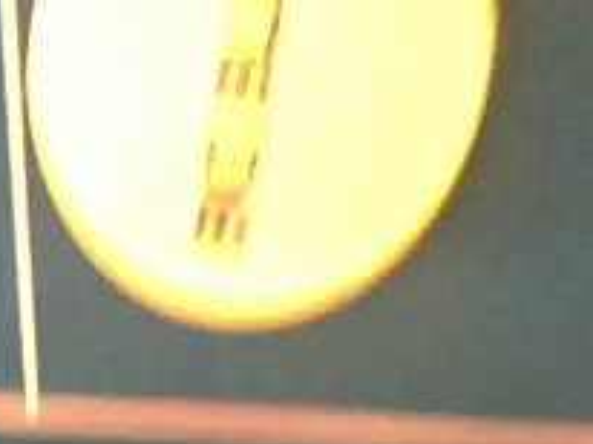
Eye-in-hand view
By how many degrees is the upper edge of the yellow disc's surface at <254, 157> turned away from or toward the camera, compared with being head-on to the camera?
0 degrees
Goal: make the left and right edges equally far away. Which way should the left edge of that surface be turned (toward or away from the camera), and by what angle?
turn it 14 degrees toward the camera
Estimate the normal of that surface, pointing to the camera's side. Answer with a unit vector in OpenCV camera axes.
[-0.21, 0.05, -0.98]
